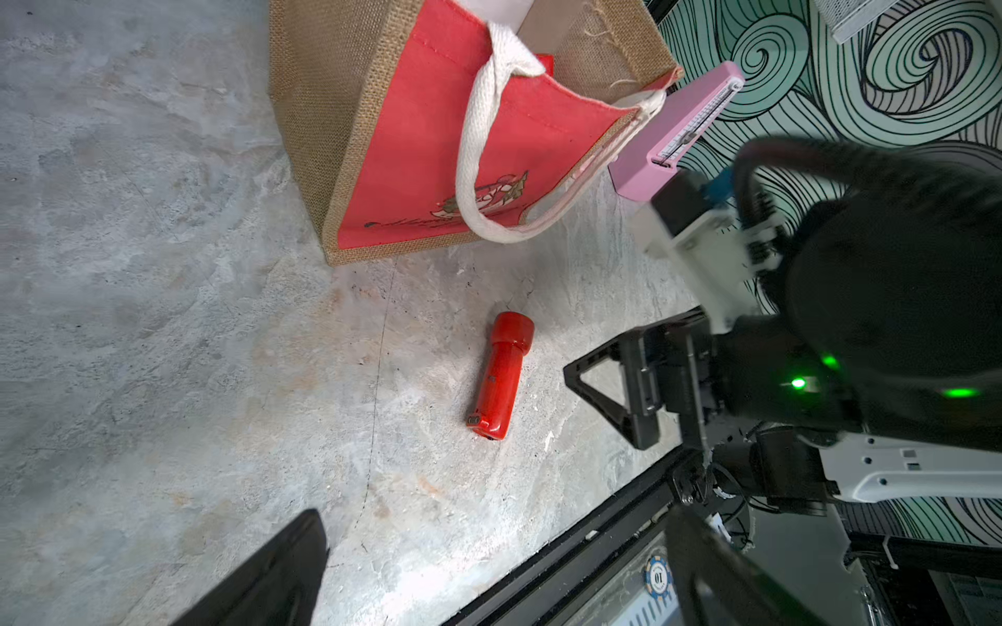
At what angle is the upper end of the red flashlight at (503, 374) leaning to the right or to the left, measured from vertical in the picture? 13° to the right
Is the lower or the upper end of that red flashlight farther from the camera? the upper end
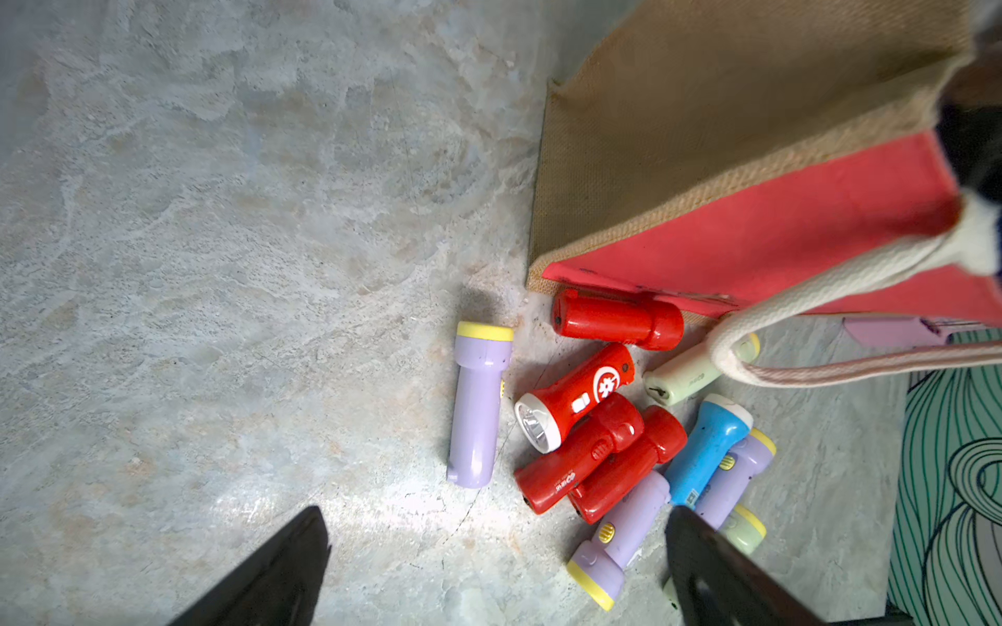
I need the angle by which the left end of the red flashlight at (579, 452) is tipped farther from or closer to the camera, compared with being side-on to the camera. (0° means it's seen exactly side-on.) 13° closer to the camera
